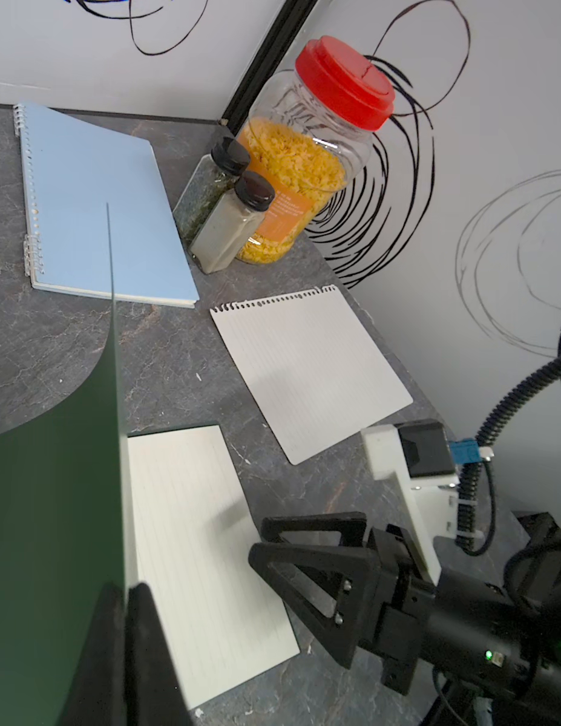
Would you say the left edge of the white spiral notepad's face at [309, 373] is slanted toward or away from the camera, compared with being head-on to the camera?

Toward

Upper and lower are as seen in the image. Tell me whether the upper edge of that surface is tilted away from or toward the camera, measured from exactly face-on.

Away

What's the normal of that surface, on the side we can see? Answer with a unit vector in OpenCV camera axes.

x=0.62, y=-0.49, z=-0.61

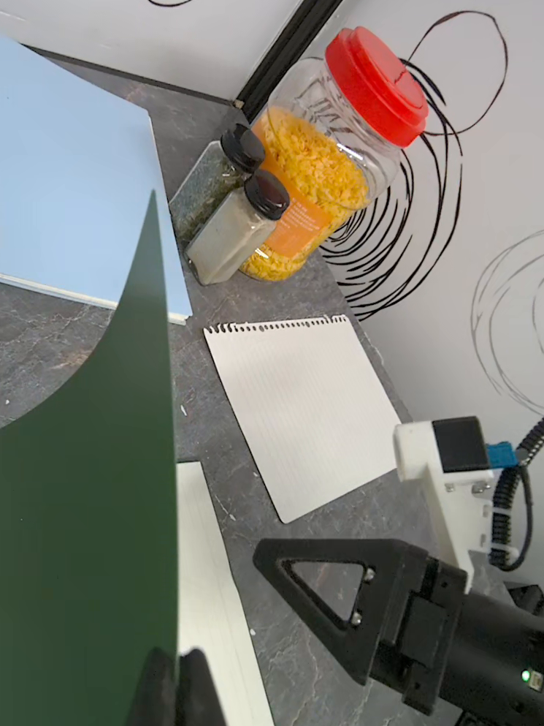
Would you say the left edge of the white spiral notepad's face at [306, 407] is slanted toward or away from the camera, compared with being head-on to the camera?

Toward

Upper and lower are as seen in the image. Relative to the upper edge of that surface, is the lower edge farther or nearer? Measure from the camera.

Nearer

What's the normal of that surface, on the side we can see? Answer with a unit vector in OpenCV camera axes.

x=0.66, y=-0.47, z=-0.59

